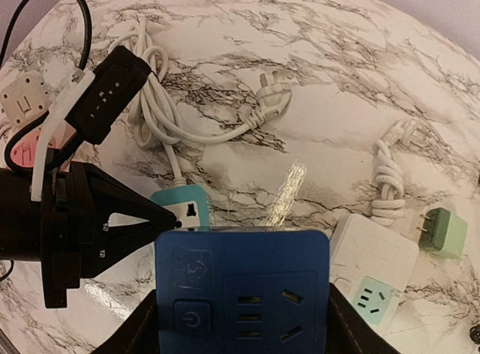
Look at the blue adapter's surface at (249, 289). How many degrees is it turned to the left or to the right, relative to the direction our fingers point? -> 1° left.
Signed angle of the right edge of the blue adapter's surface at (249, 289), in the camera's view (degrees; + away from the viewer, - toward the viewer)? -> 2
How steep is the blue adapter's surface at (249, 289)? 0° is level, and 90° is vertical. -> 6°.
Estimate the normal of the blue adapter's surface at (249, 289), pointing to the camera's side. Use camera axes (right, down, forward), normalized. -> x=0.00, y=-0.19, z=-0.98
